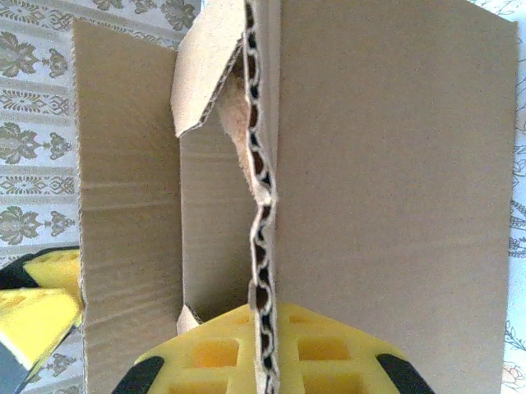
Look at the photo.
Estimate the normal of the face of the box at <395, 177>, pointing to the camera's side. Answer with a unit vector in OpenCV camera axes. [0.52, 0.06, -0.85]
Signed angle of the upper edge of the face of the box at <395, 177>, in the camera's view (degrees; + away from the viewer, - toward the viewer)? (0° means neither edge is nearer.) -2
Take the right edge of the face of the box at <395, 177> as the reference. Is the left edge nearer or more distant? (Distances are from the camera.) Nearer
